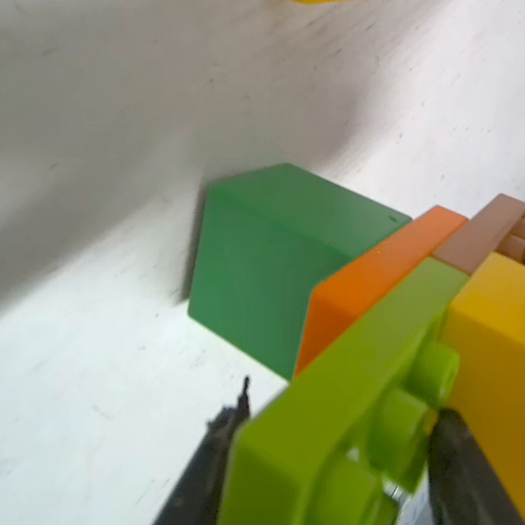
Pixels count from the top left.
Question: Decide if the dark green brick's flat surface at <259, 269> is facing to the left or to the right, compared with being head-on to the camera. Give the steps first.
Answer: Normal (right, down, forward): [-0.40, 0.36, -0.84]
Result: Left

